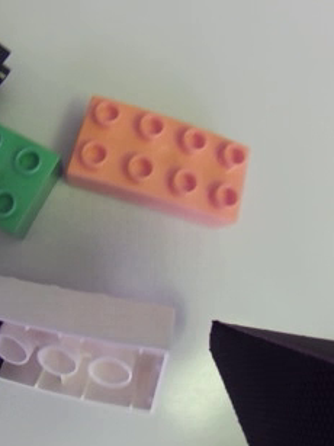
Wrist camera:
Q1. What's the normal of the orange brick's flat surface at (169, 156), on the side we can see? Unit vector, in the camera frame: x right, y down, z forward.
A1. x=0.25, y=-0.11, z=-0.96

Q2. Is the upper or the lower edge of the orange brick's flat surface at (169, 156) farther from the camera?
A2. Upper

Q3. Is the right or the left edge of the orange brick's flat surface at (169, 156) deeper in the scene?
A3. Right

